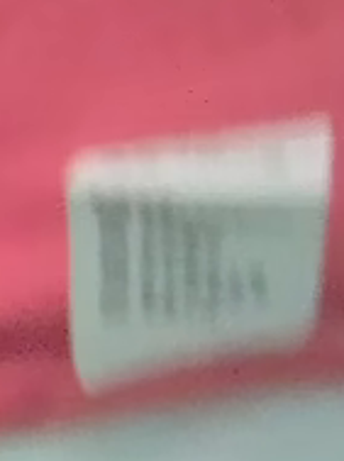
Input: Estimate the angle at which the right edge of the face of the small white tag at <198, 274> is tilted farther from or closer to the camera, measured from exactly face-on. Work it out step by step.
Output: Normal (right, down, forward): [0.02, 0.65, -0.76]
Result: 2° farther from the camera
